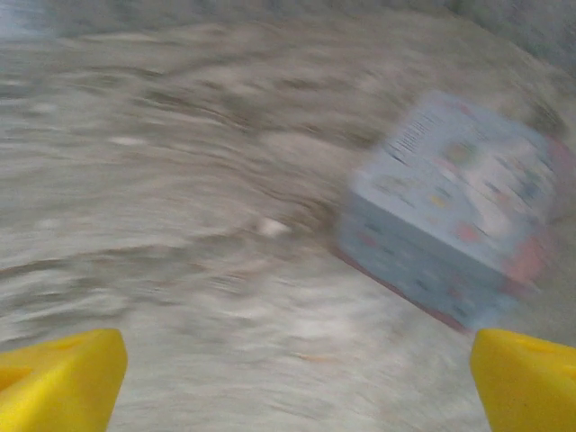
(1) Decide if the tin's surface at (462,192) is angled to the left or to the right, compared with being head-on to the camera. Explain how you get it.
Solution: Normal (right, down, forward): (0.07, -0.65, -0.76)
Result: Right.
